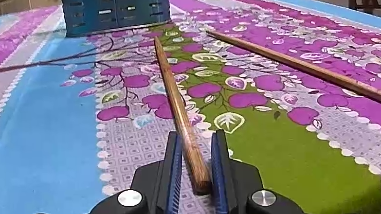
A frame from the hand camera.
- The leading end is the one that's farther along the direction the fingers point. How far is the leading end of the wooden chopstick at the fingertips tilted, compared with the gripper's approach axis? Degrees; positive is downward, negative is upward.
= -5
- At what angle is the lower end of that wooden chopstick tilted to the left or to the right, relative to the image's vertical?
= 18° right
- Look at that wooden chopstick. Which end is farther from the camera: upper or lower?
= Upper
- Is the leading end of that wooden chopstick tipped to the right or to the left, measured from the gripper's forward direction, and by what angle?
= 11° left
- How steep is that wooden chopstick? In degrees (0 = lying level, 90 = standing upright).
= 1°
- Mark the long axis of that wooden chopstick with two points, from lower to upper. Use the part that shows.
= column 207, row 195 and column 155, row 36
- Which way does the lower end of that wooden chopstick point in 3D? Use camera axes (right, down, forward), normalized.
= [0.19, 0.47, -0.86]
